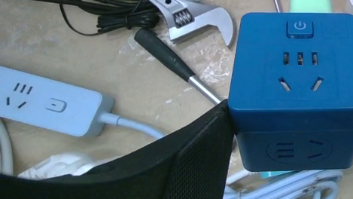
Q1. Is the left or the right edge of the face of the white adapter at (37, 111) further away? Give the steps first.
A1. Normal (right, down, forward): (-0.32, -0.16, -0.93)
Result: Left

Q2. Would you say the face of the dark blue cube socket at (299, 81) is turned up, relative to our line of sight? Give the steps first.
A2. Normal (right, down, forward): (-0.26, -0.53, -0.80)
Result: Yes

